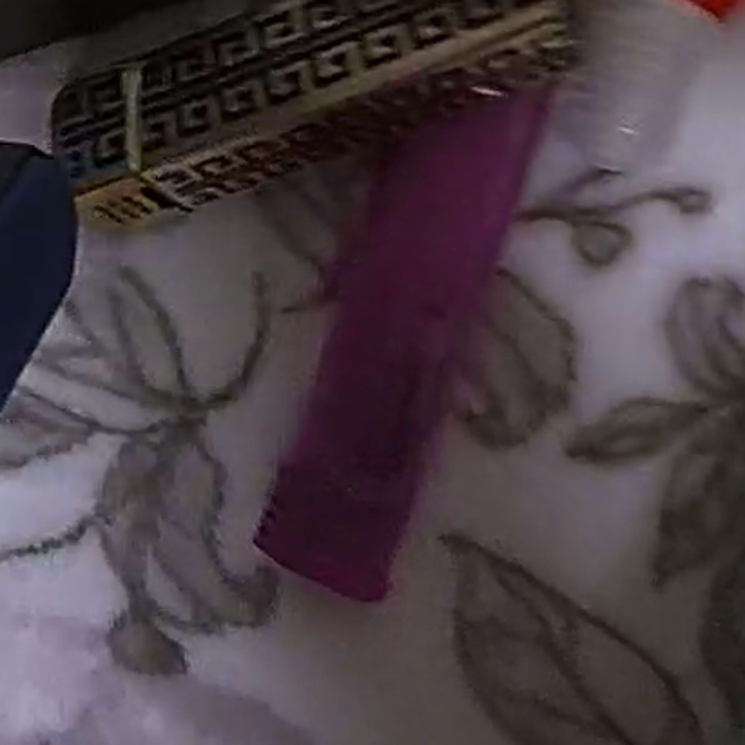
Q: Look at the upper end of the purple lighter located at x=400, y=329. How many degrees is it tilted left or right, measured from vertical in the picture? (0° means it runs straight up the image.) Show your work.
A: Ends: upper x=486, y=68; lower x=313, y=586
Result: Right by 18 degrees.
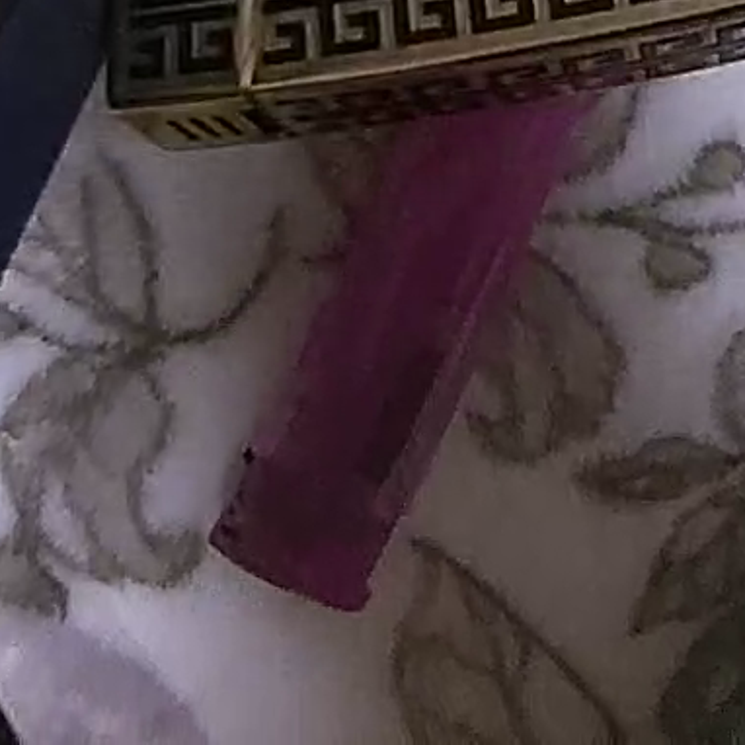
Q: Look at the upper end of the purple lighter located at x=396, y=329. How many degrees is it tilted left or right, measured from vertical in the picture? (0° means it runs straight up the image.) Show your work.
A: Ends: upper x=513, y=66; lower x=272, y=584
Result: Right by 25 degrees.
